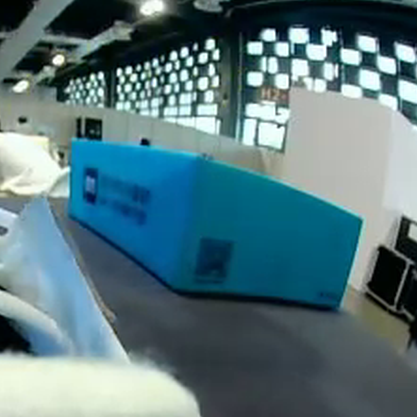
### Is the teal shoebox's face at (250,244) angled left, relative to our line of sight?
No.

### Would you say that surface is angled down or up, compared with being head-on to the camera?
Down.

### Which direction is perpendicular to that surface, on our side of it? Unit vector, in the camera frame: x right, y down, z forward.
[0.57, 0.21, -0.79]

